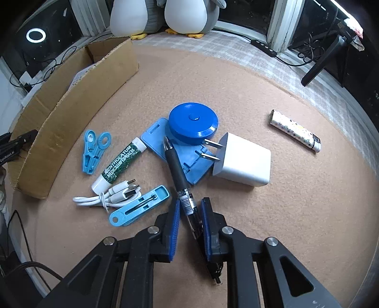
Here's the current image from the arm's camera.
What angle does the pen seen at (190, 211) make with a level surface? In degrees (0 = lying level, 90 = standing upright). 3 degrees
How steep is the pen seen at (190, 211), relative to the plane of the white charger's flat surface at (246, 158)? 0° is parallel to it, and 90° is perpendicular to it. 5 degrees
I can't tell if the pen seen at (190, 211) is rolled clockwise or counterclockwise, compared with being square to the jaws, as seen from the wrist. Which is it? CCW
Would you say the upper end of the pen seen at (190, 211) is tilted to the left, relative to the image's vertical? yep
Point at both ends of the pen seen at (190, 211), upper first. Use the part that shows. (165, 136) and (218, 283)
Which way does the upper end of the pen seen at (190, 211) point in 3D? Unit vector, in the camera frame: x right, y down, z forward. (-0.33, -0.88, 0.33)
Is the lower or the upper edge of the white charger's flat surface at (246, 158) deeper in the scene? upper
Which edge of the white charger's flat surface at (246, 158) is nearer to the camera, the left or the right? left
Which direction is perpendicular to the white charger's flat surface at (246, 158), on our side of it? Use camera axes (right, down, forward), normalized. (0.20, -0.31, -0.93)
